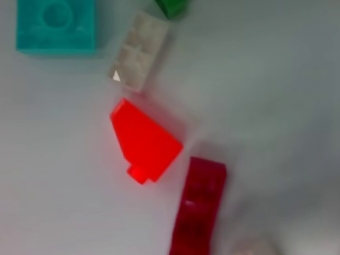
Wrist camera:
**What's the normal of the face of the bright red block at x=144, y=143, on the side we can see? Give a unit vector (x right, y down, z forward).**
[-0.01, -0.05, -1.00]

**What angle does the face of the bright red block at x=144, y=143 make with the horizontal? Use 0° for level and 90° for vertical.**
2°

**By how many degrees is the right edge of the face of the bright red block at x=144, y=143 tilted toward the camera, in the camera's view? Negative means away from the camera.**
3

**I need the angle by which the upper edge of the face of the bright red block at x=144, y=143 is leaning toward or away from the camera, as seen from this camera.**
1° away

